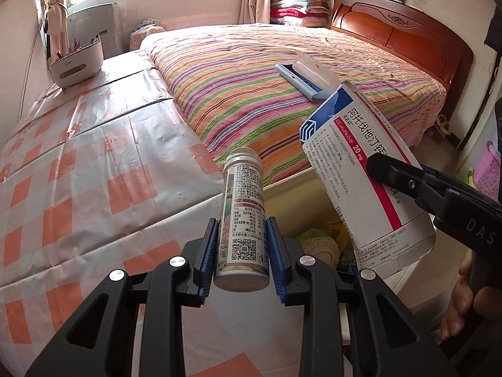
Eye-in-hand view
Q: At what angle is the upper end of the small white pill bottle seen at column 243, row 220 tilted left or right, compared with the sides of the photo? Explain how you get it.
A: Ends: upper column 245, row 147; lower column 240, row 292
Result: 2 degrees right
